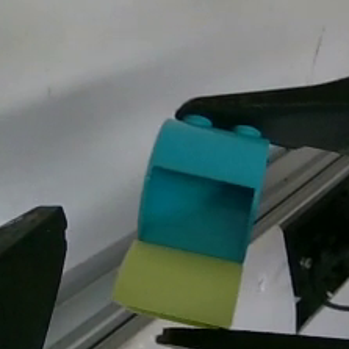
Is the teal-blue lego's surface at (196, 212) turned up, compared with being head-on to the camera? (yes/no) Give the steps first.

Normal (right, down, forward): x=-0.12, y=0.13, z=-0.98
Result: no

